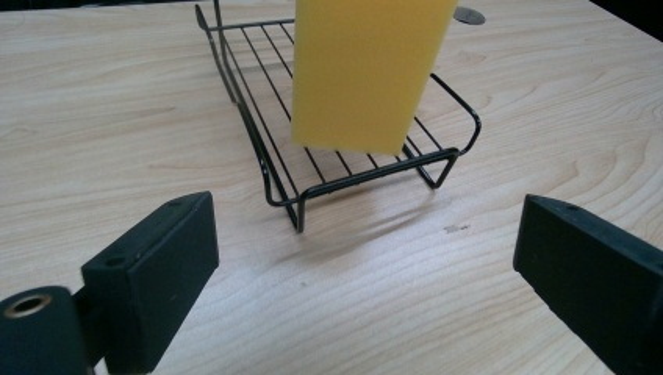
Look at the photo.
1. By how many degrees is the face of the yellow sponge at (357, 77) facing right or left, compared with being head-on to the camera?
0 deg
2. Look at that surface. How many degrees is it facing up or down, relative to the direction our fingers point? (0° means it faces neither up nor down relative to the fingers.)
Down by 30 deg
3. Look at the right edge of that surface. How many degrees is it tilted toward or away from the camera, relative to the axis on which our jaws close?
Toward the camera by 3 deg
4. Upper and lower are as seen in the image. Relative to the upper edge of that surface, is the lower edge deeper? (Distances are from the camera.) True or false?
True
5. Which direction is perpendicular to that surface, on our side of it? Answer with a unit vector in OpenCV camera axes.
x=-0.05, y=0.73, z=-0.68
